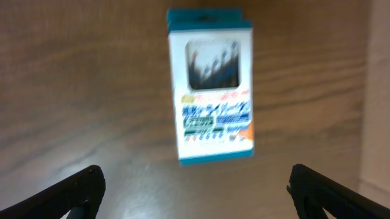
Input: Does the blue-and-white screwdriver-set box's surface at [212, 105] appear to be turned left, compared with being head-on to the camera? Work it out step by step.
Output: Normal (right, down, forward): x=0.14, y=0.15, z=-0.98
Result: No.
